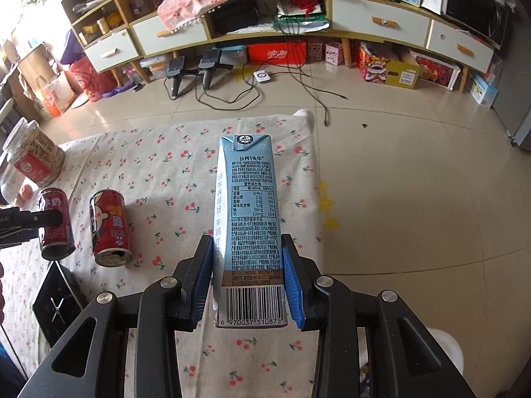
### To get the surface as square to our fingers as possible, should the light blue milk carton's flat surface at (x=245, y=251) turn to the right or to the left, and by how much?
turn it left by 1°

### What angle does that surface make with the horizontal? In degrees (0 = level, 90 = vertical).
11°

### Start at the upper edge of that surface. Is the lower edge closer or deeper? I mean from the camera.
closer

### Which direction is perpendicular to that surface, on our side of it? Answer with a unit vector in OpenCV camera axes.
(0.08, -0.46, -0.89)

